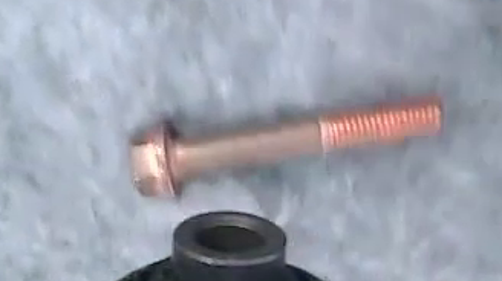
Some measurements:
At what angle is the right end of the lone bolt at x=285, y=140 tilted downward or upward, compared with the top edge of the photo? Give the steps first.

Ends: right x=442, y=110; left x=131, y=169
Result: up by 11 degrees

